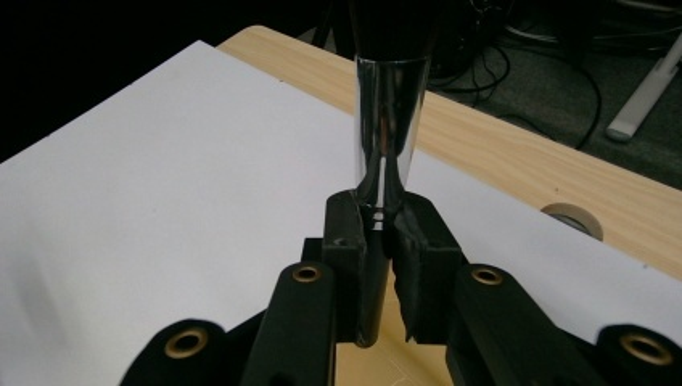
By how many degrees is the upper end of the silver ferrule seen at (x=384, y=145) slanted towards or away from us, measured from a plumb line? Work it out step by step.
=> Ends: upper (x=390, y=56); lower (x=377, y=228)
Axis, lower to upper (right, down, forward): (0.00, -0.80, -0.59)
Up: (-0.18, -0.57, -0.80)
Result: Away from us by 18°.
